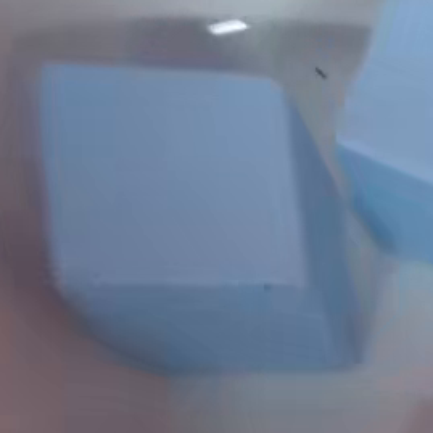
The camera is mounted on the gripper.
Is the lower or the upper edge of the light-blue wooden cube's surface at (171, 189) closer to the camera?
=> The lower edge.
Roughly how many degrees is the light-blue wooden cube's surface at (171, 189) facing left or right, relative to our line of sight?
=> 18 degrees left.
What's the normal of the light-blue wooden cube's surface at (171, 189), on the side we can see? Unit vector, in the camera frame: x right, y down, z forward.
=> (-0.26, -0.40, -0.88)
